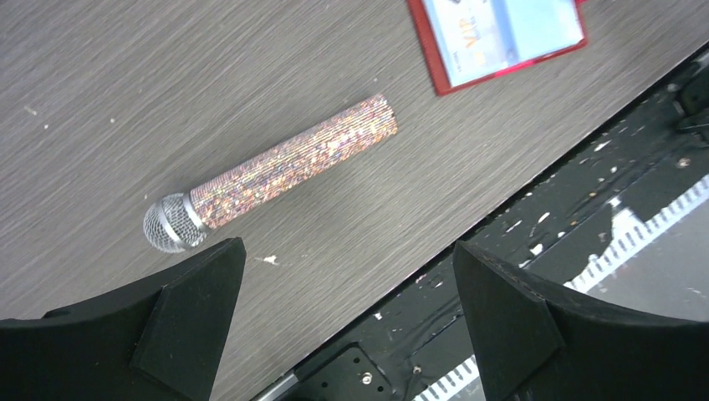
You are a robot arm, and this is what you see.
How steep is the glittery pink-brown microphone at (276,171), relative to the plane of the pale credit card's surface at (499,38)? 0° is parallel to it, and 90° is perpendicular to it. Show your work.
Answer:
Ends: left (148,240); right (392,110)
Axis, right to left (right, down, forward): [-0.88, 0.48, -0.07]
Other normal: [0.09, 0.12, -0.99]
Result: 3°
